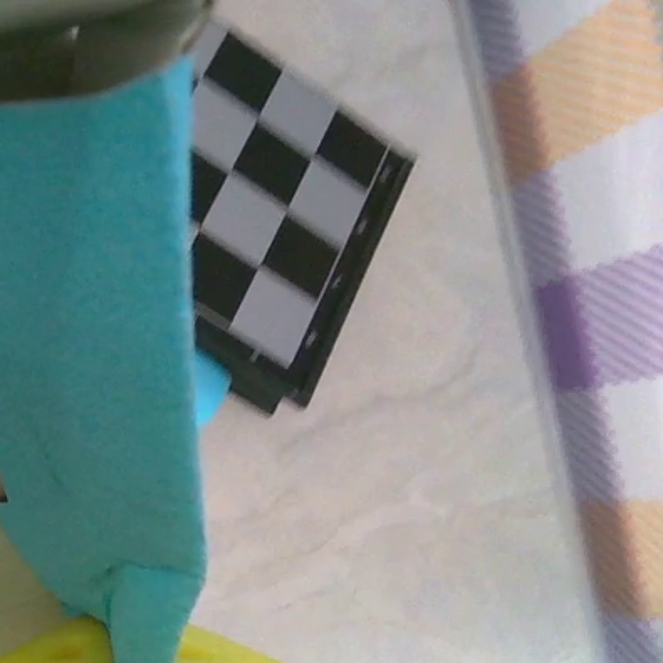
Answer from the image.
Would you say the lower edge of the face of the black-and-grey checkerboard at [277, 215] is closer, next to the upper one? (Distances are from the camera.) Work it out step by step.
Normal (right, down, forward): (0.55, -0.21, -0.81)
Result: Yes

